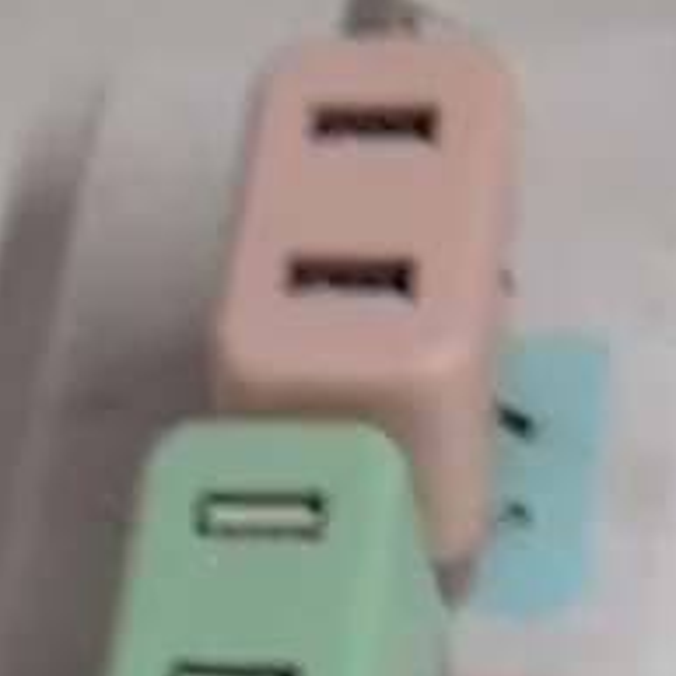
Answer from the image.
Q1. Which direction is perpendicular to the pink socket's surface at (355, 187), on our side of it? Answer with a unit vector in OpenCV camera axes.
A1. x=-0.08, y=-0.56, z=-0.83

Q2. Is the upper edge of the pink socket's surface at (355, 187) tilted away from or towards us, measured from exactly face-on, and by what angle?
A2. Away from us by 37 degrees

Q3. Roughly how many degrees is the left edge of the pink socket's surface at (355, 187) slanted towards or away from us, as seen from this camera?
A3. Away from us by 6 degrees

